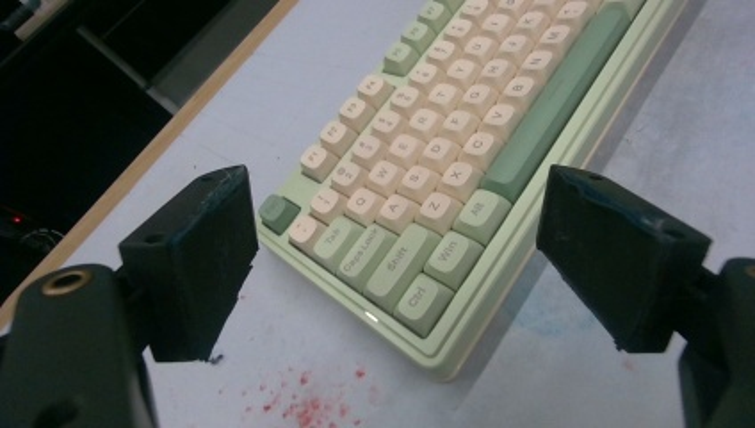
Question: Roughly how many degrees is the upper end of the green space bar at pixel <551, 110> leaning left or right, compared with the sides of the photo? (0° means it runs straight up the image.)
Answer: right by 34 degrees

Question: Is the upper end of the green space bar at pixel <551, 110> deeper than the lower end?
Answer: yep

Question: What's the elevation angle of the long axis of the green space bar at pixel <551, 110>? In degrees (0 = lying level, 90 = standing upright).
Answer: 0 degrees

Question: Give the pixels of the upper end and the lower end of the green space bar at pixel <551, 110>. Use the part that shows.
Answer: <621, 5> and <494, 195>

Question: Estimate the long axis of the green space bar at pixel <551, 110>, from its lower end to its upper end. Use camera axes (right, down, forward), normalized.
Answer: (0.58, -0.79, 0.18)

